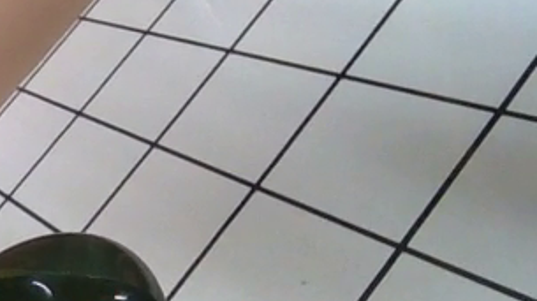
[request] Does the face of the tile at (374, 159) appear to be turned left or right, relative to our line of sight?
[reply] left
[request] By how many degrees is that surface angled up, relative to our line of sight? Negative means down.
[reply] 37
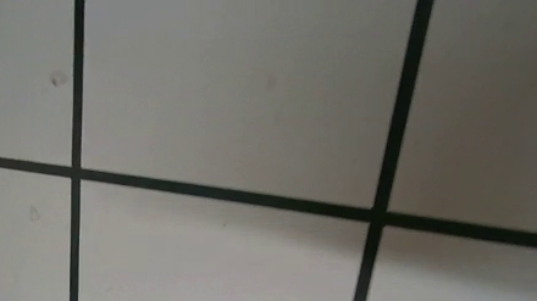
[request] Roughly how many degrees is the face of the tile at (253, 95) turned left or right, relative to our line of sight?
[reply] left by 16 deg
